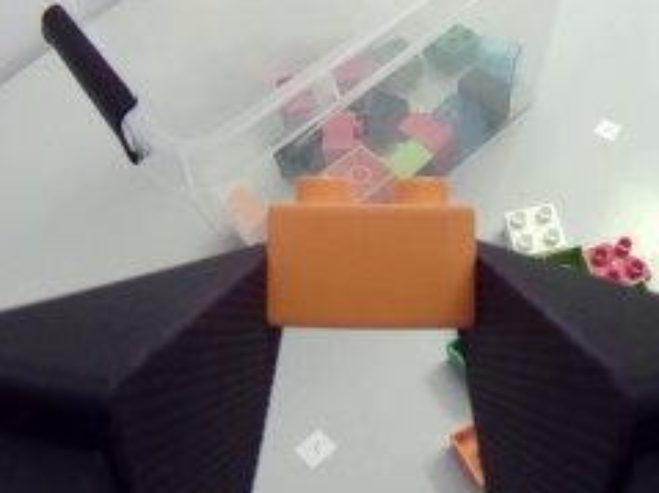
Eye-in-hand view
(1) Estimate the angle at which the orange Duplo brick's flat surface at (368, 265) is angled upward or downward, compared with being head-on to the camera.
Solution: Downward by 5 degrees
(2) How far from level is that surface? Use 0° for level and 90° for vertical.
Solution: 34 degrees
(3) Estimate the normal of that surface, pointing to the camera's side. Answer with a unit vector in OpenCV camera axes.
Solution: x=-0.05, y=0.06, z=-1.00
